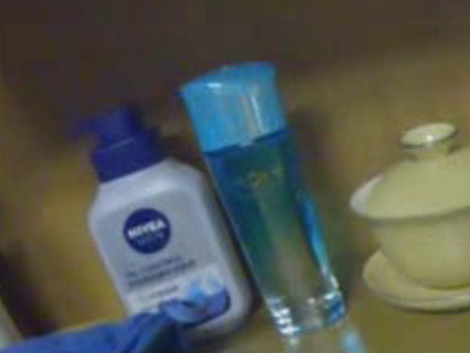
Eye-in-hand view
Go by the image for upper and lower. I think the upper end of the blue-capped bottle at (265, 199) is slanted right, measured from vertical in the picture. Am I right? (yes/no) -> no
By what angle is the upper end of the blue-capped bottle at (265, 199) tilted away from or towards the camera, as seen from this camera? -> towards by 18°
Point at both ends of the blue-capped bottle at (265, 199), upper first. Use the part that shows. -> (220, 69) and (318, 329)
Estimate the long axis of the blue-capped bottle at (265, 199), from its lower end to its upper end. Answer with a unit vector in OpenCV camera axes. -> (-0.33, -0.91, -0.25)
